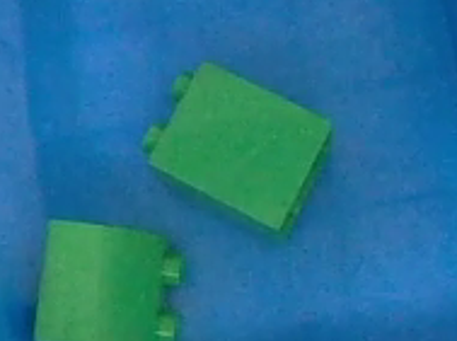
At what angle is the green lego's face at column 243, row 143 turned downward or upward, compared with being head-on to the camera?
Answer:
12° up
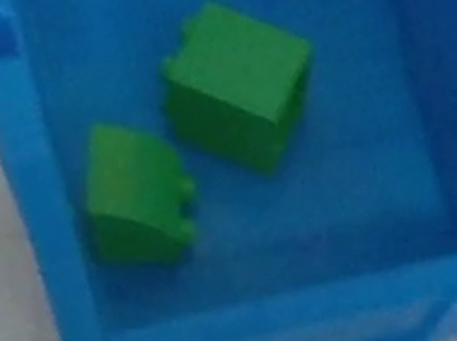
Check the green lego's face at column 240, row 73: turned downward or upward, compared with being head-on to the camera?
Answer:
up
